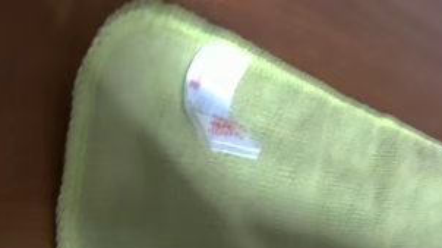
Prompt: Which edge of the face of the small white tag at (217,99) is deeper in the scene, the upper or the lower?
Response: Upper.

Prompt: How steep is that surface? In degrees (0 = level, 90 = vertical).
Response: 3 degrees.

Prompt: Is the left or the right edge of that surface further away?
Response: Right.

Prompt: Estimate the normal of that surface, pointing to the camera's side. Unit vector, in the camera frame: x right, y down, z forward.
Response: x=0.60, y=-0.12, z=-0.79

